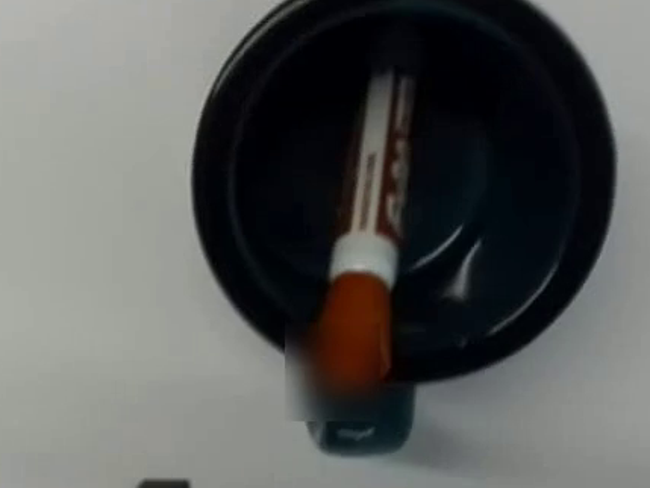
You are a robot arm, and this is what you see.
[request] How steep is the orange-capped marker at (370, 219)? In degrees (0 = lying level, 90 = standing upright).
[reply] 47 degrees
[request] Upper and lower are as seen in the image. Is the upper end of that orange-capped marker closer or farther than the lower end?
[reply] Farther
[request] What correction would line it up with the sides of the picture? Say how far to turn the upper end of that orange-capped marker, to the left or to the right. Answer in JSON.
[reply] {"turn": "left", "degrees": 8}
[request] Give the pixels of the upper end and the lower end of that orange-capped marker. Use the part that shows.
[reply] (396, 33) and (346, 396)
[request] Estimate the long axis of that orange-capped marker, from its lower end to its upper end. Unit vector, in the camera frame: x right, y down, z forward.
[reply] (0.12, -0.77, 0.63)
